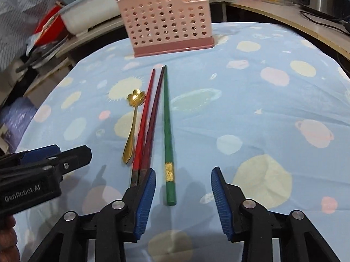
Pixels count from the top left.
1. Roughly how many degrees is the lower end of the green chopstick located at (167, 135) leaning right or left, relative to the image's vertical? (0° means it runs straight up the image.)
3 deg right.
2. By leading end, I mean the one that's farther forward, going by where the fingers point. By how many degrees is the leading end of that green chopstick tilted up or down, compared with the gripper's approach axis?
33 deg up.
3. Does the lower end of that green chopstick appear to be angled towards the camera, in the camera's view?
Yep.
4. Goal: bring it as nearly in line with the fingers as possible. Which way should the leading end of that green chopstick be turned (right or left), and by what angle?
Turn it 7 deg right.
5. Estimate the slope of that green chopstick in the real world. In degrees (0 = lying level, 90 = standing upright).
1 deg.
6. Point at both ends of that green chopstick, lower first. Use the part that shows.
(172, 205) and (165, 65)
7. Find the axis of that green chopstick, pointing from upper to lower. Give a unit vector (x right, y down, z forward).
x=0.06, y=0.73, z=-0.68
